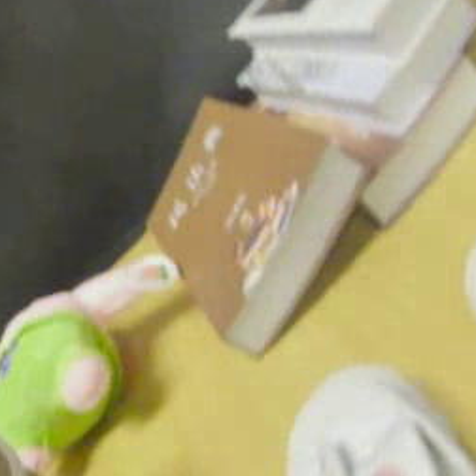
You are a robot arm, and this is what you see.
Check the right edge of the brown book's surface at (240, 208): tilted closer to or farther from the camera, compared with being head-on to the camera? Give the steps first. Normal (right, down, forward): [-0.81, -0.40, -0.42]
Result: Closer to the camera.
